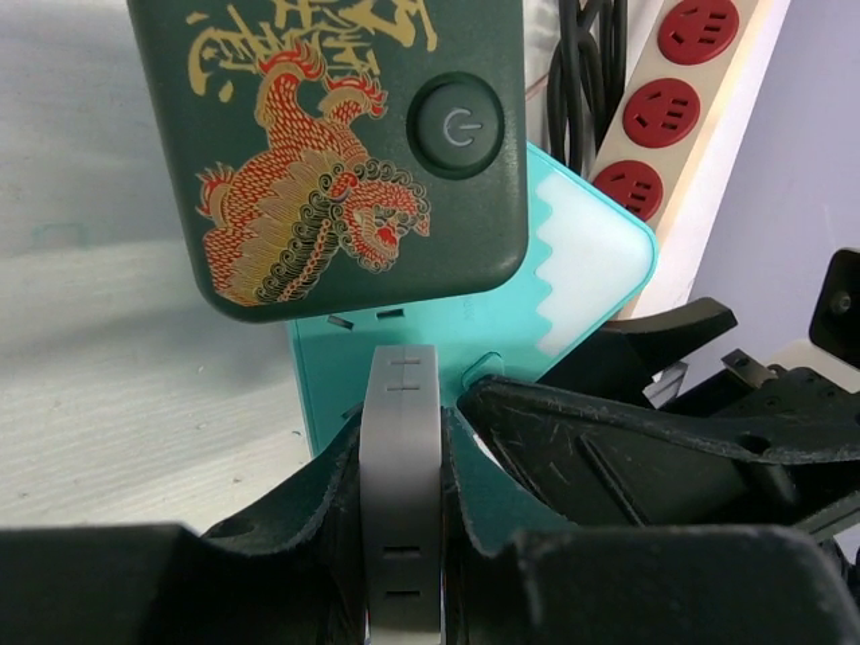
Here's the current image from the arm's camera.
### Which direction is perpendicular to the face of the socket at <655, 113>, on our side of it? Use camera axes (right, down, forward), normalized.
[-0.48, -0.09, -0.87]

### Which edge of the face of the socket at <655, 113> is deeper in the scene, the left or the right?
Left

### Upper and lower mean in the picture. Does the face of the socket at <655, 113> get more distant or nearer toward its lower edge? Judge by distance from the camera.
Nearer

